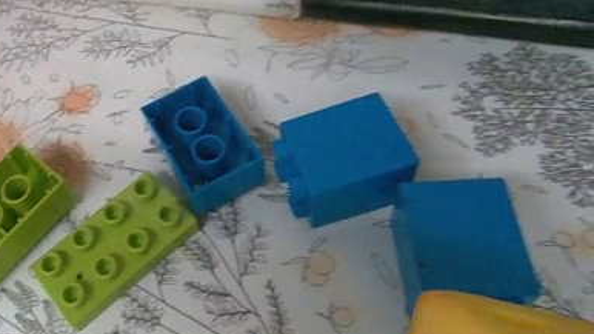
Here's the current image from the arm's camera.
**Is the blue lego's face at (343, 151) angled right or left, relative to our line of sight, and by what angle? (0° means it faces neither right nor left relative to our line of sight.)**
right by 4 degrees

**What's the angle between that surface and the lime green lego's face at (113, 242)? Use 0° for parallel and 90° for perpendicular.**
2 degrees

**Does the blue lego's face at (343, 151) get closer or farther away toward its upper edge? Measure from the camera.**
farther away

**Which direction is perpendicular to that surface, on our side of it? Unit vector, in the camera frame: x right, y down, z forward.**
[0.00, -0.46, -0.89]

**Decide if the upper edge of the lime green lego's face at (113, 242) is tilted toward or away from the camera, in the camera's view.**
away from the camera

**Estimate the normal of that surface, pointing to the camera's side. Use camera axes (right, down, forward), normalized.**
[0.03, -0.47, -0.88]

